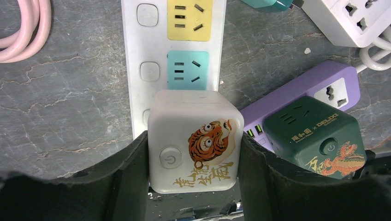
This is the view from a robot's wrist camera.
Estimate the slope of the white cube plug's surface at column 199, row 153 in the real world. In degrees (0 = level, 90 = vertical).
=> 6 degrees
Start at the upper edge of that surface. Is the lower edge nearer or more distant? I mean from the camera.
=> More distant
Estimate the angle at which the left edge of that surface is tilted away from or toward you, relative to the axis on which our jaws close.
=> 9 degrees toward
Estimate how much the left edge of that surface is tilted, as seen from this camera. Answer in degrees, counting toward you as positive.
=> 11
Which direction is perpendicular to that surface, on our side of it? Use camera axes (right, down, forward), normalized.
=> (0.15, 0.30, -0.94)
